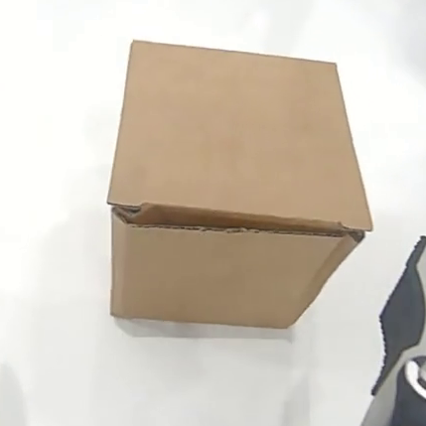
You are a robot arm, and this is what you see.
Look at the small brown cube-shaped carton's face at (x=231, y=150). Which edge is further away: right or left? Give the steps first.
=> Normal (right, down, forward): [0.16, -0.54, -0.82]
Result: right
